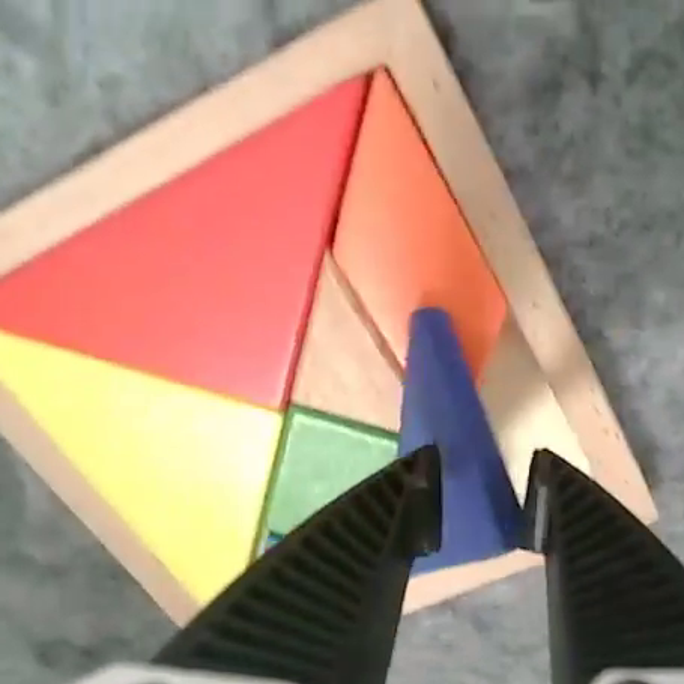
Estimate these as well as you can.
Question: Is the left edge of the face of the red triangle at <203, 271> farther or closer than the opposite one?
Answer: Farther

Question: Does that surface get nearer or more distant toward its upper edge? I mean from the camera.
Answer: Nearer

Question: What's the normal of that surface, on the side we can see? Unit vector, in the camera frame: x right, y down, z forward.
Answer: [-0.21, 0.43, -0.88]

